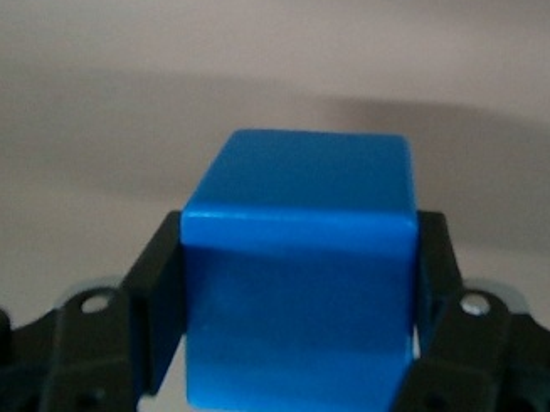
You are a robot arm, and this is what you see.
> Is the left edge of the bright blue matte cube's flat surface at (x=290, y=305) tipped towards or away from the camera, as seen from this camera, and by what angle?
Away by 7°
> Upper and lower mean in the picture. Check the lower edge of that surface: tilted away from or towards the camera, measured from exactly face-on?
Away
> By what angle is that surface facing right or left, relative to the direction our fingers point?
Left by 1°
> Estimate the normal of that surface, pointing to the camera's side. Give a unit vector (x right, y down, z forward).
x=-0.13, y=0.38, z=-0.92
